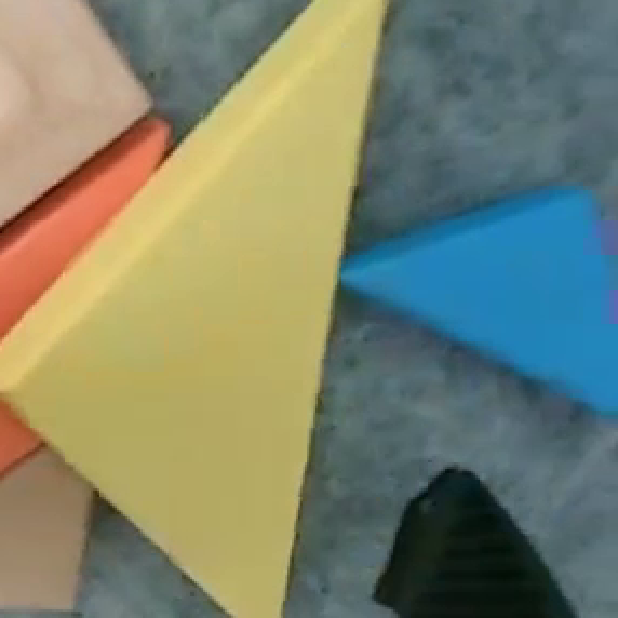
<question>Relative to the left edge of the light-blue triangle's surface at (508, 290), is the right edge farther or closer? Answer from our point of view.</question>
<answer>farther</answer>
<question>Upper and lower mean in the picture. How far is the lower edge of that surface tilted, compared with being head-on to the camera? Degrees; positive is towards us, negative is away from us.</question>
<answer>-17</answer>
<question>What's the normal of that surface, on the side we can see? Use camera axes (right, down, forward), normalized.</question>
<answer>(0.42, 0.26, -0.87)</answer>
